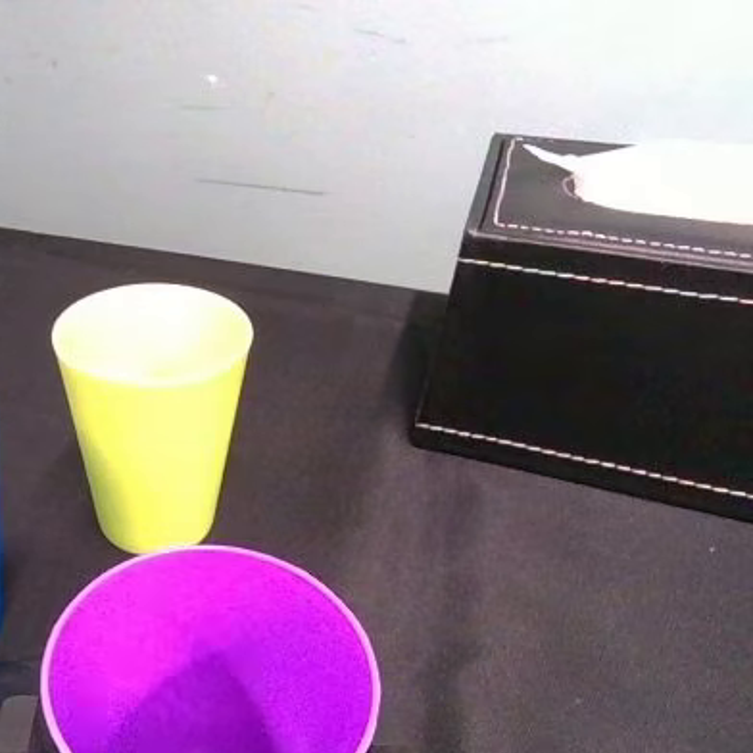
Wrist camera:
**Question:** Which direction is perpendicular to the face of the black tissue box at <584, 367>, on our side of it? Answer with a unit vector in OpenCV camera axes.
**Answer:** (-0.18, 0.51, -0.84)

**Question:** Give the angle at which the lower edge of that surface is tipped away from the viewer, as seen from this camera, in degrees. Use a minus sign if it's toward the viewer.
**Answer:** 31

